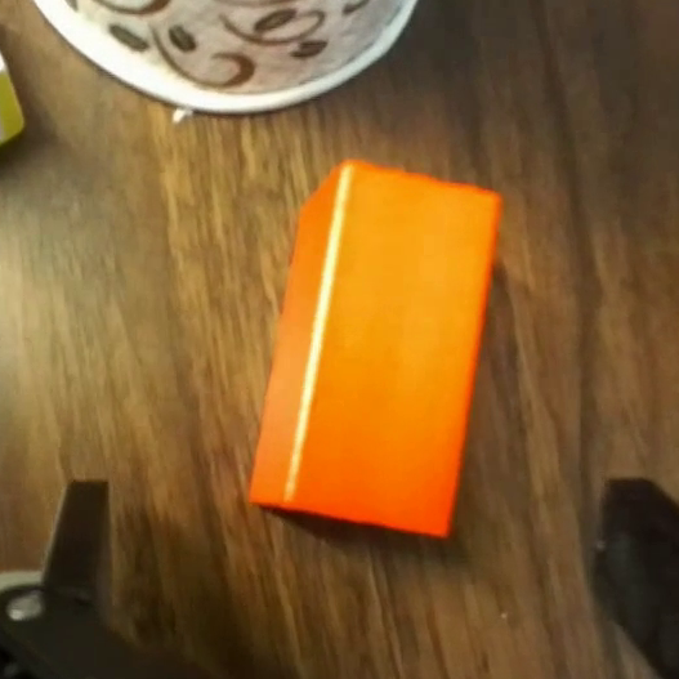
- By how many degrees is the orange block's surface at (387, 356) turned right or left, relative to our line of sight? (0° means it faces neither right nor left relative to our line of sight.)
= 20° right.
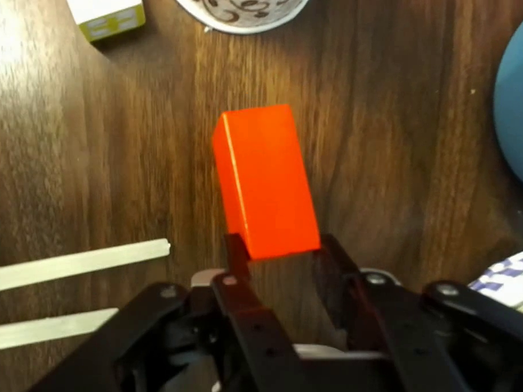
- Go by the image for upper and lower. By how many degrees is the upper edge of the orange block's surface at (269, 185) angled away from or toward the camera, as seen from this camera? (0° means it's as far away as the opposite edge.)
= 13° away from the camera.
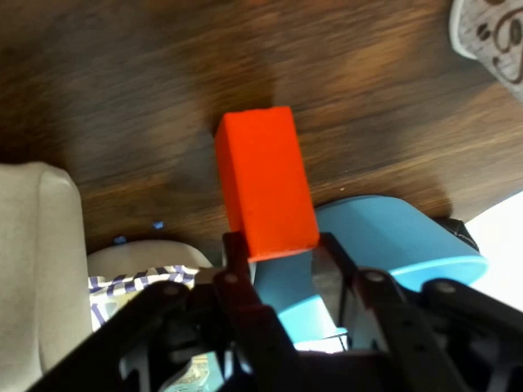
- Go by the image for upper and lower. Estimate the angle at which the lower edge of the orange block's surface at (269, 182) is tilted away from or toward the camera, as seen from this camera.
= 26° toward the camera.
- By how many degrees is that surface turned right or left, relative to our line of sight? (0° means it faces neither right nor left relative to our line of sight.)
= 19° right.
